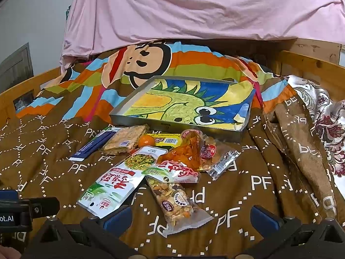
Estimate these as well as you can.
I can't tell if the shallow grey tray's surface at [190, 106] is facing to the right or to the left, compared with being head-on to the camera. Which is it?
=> left
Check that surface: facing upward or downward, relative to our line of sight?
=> up
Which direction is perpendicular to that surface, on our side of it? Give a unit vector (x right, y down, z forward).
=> x=-0.16, y=-0.78, z=-0.60
